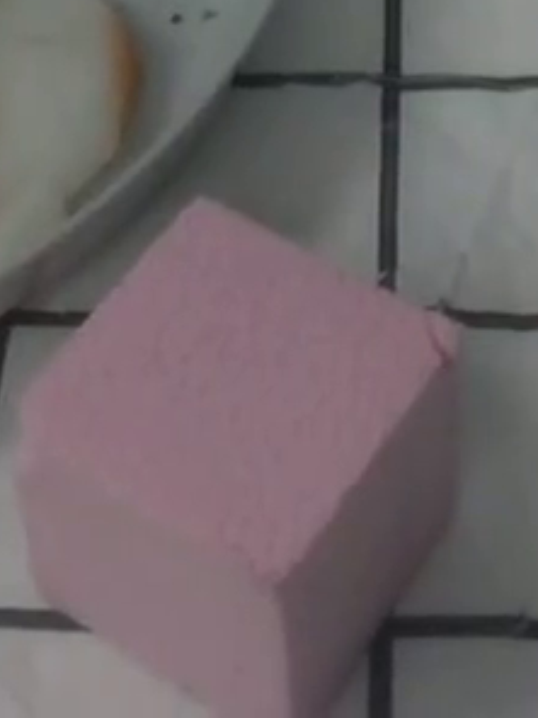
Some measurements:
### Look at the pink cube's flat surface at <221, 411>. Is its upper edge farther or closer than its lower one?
Farther.

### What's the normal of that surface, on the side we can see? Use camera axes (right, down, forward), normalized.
[-0.08, -0.54, -0.84]

